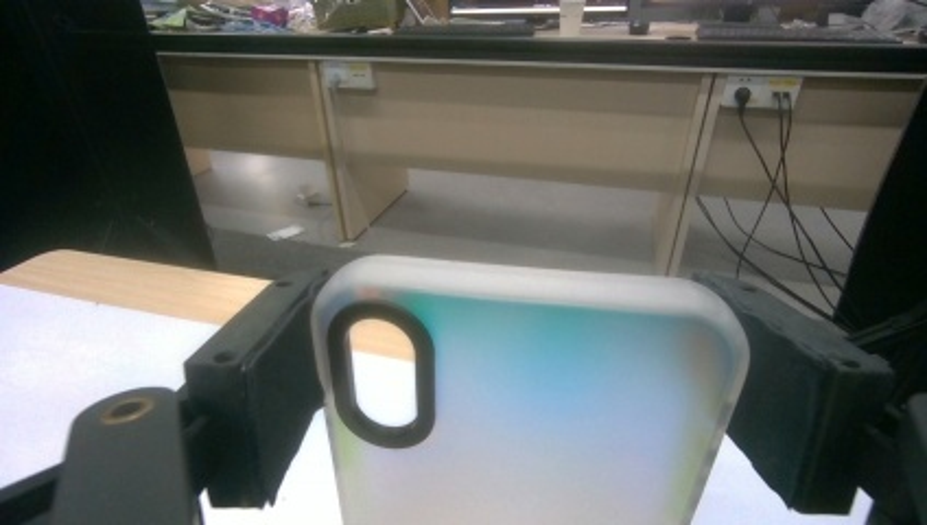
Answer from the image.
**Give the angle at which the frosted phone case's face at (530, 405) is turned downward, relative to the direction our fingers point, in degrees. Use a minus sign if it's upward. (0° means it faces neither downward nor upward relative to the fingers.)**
6

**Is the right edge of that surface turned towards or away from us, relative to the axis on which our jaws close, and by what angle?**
6 degrees towards

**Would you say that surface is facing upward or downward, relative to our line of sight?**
down

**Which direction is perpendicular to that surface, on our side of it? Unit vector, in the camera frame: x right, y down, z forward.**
[-0.10, 0.39, -0.91]

